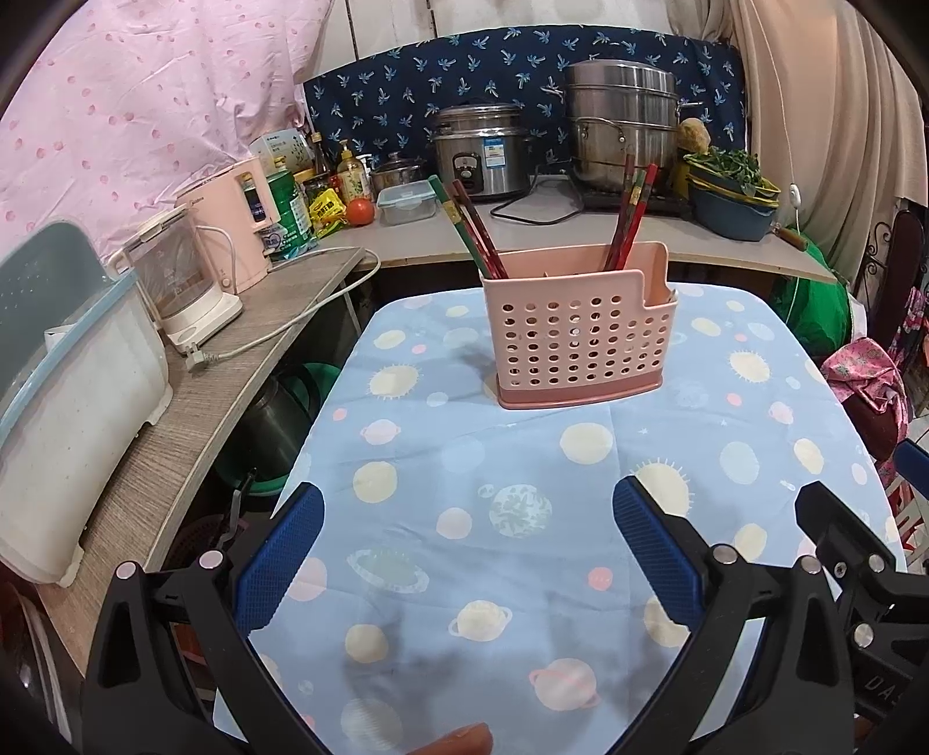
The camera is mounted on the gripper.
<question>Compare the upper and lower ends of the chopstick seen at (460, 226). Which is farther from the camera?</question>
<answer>lower</answer>
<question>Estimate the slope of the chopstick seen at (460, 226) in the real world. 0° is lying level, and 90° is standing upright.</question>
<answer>70 degrees</answer>
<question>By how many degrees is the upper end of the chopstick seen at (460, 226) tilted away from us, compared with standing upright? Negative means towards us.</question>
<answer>-12</answer>
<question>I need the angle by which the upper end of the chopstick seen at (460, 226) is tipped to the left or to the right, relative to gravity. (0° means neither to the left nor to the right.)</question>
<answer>left by 17 degrees</answer>
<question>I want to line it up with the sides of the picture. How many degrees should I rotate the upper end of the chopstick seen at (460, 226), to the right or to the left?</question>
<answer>turn it right by 29 degrees</answer>
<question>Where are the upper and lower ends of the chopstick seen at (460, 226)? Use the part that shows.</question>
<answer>(431, 175) and (488, 278)</answer>
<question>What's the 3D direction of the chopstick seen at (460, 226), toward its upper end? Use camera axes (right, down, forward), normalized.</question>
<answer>[-0.41, -0.52, -0.75]</answer>
